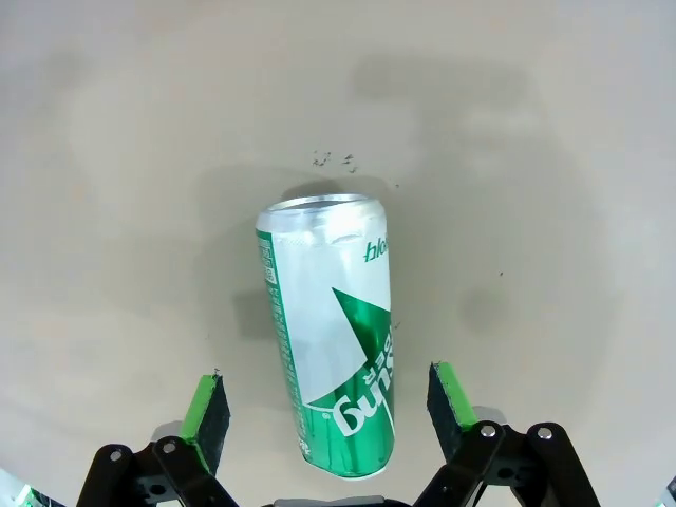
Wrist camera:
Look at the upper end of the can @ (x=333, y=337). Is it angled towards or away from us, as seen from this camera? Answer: Towards us
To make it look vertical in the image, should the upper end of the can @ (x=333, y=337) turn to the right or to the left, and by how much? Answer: Turn it 7 deg to the right
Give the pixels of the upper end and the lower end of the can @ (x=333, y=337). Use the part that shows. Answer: (x=317, y=195) and (x=350, y=479)
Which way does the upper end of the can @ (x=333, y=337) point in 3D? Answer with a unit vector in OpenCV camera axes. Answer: x=-0.10, y=-0.95, z=-0.28
